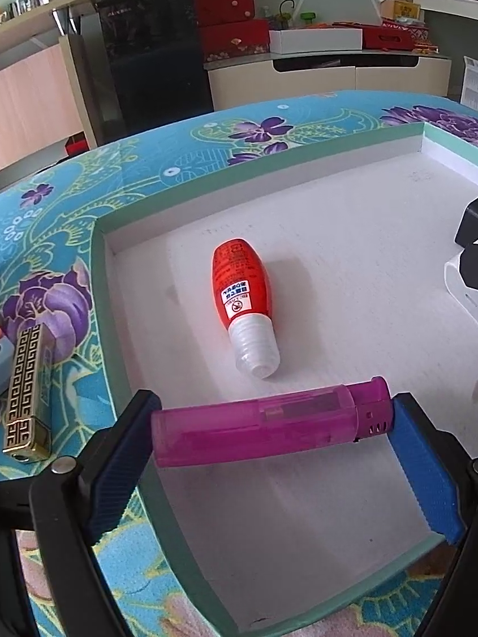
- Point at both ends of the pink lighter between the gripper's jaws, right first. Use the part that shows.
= (391, 400) and (152, 444)
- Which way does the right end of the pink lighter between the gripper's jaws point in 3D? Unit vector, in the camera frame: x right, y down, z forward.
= [0.99, -0.14, 0.07]
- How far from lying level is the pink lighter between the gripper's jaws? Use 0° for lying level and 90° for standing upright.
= 7°
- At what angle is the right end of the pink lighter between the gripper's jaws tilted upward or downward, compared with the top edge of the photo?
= 10° upward
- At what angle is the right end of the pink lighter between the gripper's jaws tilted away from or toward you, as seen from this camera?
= 7° away from me
